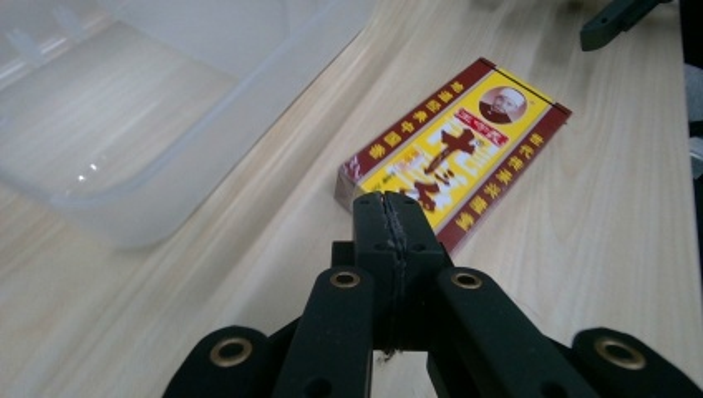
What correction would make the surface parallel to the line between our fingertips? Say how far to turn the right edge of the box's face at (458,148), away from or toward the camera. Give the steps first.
Normal (right, down, forward): [0.11, -0.51, -0.85]
Line between the fingertips: [1.00, 0.00, 0.00]
Result: Turn it toward the camera by 6 deg.
